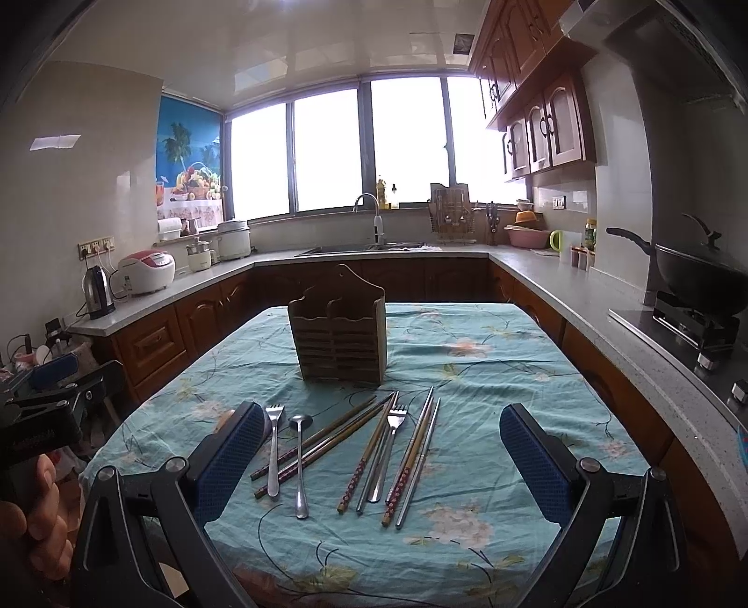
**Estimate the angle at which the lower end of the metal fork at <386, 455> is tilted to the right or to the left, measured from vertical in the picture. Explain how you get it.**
Ends: lower <374, 503>; upper <397, 407>
Result: Left by 14°.

